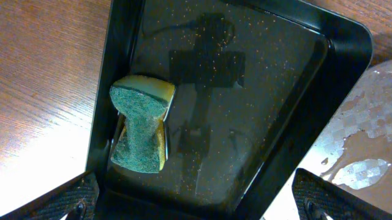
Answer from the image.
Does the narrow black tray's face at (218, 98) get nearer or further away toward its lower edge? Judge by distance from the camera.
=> further away
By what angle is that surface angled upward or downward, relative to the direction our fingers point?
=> upward by 4 degrees
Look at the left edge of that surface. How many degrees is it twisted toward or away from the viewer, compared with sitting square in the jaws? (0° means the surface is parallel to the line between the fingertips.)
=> away from the viewer by 3 degrees
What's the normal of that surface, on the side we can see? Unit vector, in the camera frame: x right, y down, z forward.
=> [-0.06, 0.37, -0.93]
